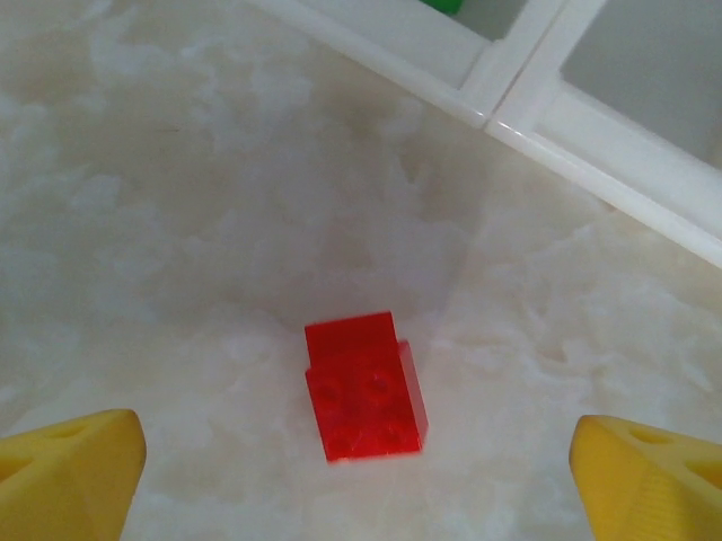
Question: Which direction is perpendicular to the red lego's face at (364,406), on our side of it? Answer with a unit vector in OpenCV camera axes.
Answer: (-0.19, -0.01, -0.98)

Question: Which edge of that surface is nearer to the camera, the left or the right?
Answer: right

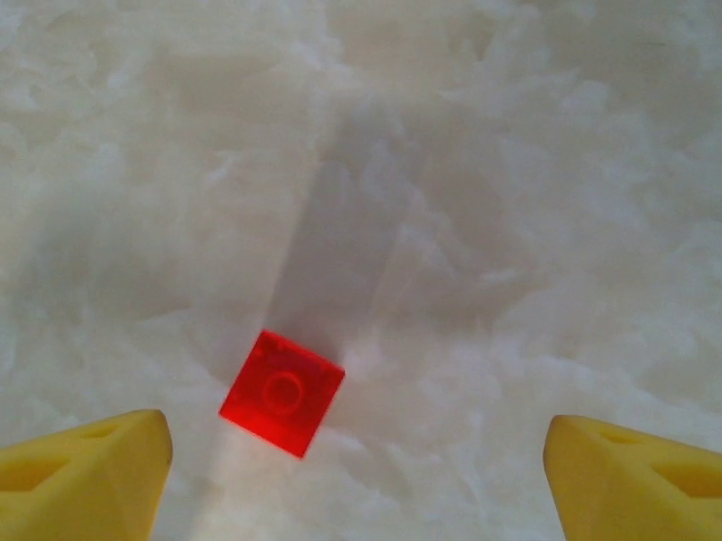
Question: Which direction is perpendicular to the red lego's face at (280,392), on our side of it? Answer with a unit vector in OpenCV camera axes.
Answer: (0.04, -0.14, -0.99)

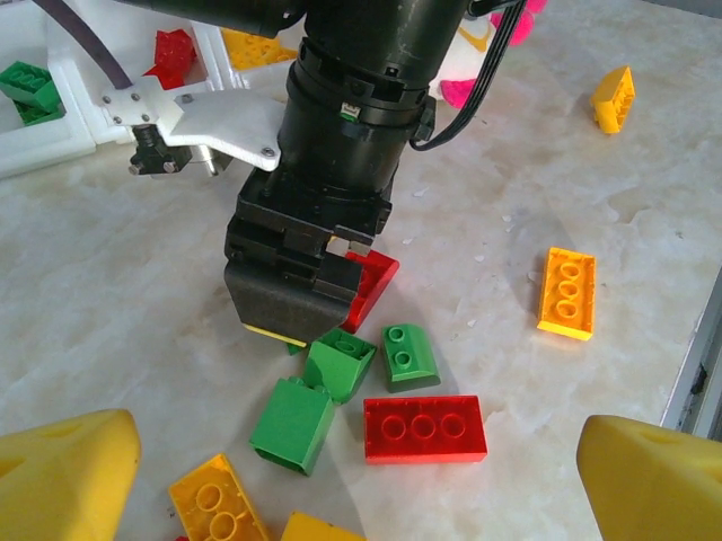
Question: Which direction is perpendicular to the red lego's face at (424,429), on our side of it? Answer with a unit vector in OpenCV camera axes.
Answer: (-0.06, -0.57, -0.82)

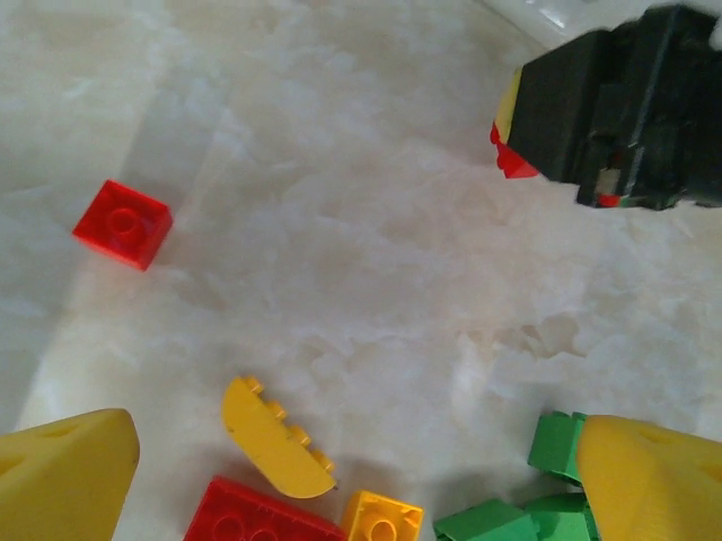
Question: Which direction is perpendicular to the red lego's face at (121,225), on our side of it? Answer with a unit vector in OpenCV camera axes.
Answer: (0.30, -0.22, -0.93)

